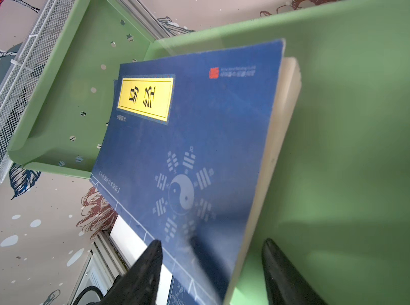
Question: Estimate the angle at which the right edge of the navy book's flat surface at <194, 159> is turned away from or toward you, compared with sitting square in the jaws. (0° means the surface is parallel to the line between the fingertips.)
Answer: 39° toward me

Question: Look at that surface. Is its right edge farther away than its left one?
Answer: no

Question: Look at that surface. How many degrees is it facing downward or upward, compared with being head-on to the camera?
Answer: 5° upward

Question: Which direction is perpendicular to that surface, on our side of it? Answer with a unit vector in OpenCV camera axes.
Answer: x=-0.65, y=-0.09, z=-0.75

